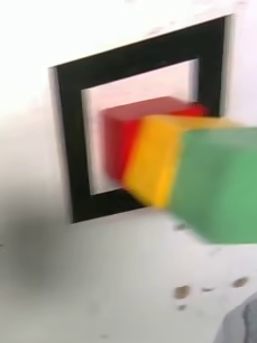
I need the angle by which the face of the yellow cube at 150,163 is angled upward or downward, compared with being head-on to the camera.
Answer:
Up by 4 deg.
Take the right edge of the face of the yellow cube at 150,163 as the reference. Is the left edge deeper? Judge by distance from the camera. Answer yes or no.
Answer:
Yes.
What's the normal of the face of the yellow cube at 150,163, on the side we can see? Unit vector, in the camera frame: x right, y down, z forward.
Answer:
(-0.91, -0.03, -0.42)
